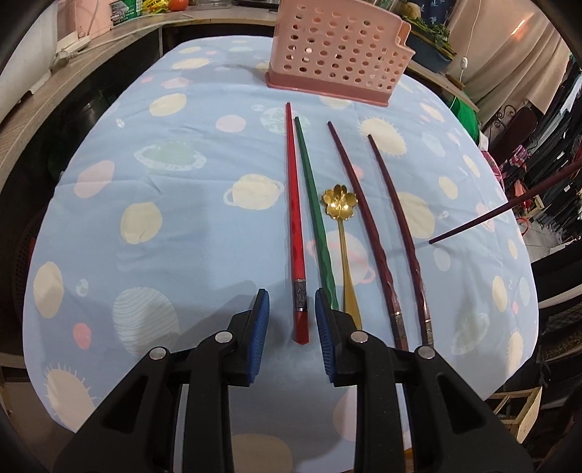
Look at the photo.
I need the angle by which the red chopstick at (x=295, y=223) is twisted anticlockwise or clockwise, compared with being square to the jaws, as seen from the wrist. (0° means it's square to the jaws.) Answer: 3° anticlockwise
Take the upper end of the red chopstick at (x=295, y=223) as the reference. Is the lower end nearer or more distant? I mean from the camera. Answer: nearer
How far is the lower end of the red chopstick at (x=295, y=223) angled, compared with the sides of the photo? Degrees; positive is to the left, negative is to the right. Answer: -3
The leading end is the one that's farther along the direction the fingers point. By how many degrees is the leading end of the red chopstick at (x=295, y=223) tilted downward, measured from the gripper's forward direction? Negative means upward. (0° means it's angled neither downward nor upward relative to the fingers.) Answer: -49
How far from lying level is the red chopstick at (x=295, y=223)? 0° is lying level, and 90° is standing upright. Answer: 0°
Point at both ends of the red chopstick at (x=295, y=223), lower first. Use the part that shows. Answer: (x=301, y=344) and (x=288, y=102)
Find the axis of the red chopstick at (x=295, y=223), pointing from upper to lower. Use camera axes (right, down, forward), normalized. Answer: [0.04, 0.91, -0.42]
